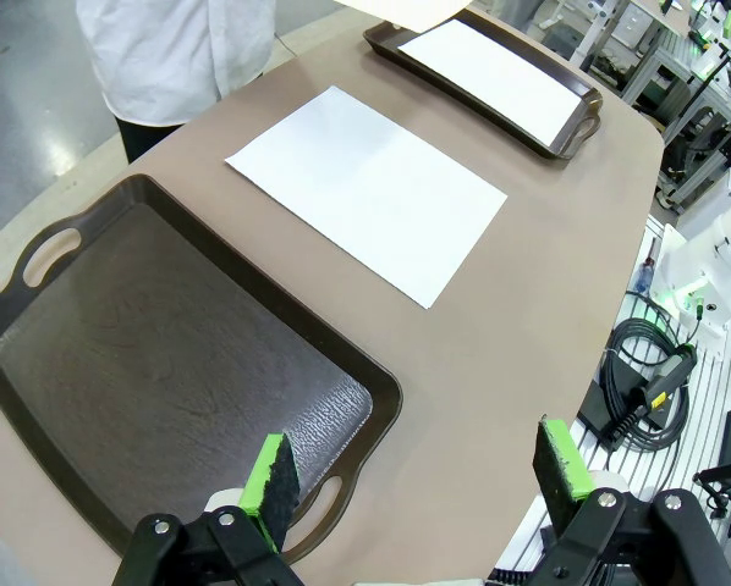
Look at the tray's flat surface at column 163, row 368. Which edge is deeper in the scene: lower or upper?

the upper edge

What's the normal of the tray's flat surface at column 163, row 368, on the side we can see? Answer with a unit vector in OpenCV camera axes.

[0.17, -0.43, -0.89]

